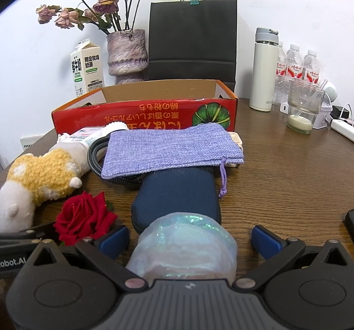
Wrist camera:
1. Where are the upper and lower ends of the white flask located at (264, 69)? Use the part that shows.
(268, 28) and (259, 110)
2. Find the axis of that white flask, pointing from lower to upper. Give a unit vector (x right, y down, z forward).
x=-0.02, y=-0.84, z=-0.54
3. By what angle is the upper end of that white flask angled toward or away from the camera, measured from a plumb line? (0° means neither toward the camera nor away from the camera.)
1° away.
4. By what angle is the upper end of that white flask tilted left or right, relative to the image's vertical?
6° right.
